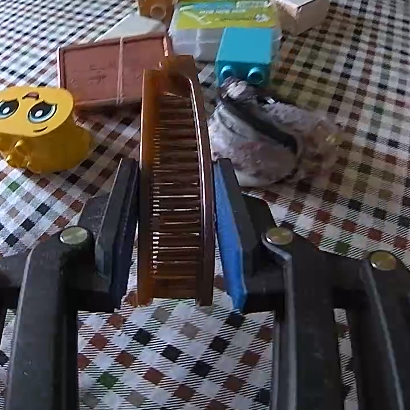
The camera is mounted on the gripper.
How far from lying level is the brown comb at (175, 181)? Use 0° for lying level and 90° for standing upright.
14 degrees.
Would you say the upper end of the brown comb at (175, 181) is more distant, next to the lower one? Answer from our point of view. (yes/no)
Yes.
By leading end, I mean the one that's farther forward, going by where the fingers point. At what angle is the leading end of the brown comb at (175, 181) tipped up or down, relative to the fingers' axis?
Up by 38 degrees.
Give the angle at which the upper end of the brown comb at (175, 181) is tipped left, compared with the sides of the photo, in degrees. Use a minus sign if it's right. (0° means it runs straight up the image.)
1
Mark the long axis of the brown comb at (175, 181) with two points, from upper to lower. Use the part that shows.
(174, 56) and (176, 305)
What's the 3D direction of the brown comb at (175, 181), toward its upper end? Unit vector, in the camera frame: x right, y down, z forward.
x=-0.05, y=-0.96, z=0.28
